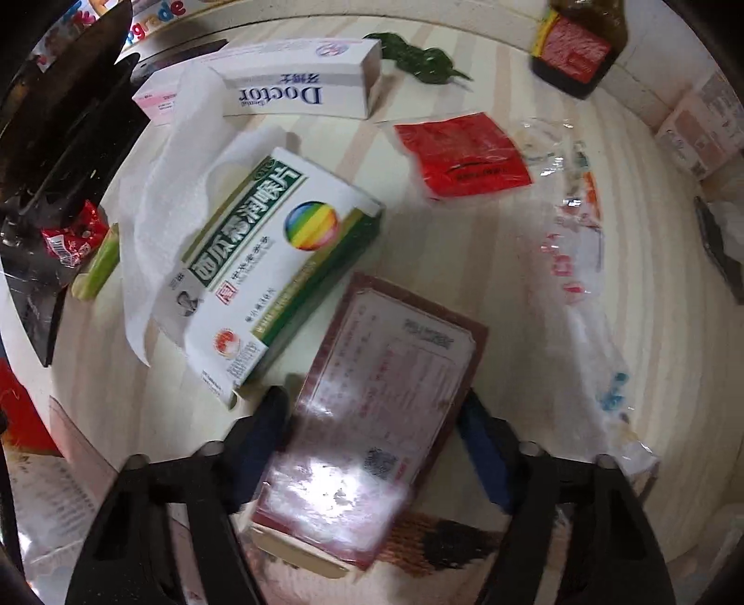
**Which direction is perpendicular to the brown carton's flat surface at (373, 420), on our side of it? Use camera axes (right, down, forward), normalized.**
(-0.08, -0.16, -0.98)

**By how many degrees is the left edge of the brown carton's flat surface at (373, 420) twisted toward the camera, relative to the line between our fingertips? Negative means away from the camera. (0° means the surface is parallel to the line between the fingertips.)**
-5

